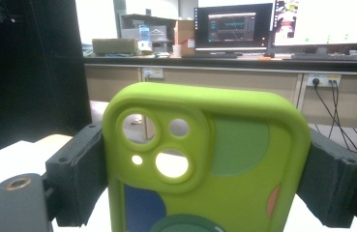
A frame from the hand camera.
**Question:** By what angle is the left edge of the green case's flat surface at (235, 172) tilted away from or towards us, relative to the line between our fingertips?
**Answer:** 6 degrees away from us

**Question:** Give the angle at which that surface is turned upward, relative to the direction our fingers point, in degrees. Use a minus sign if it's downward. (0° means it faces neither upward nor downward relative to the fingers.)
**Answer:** 1

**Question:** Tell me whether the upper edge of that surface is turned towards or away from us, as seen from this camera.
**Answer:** towards us

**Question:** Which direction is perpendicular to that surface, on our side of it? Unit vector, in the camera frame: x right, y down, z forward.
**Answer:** [-0.08, 0.29, -0.95]

